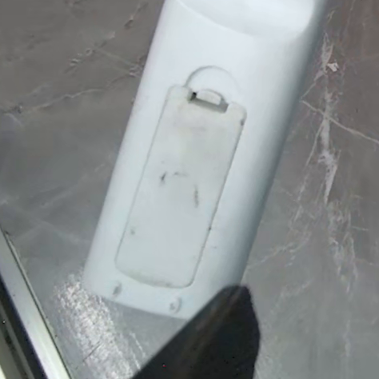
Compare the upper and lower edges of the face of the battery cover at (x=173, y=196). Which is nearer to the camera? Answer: the upper edge
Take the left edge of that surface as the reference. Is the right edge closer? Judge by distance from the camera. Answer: yes
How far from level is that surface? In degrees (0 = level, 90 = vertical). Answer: 33°
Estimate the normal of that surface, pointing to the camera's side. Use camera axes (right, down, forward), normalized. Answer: [-0.37, 0.35, -0.86]
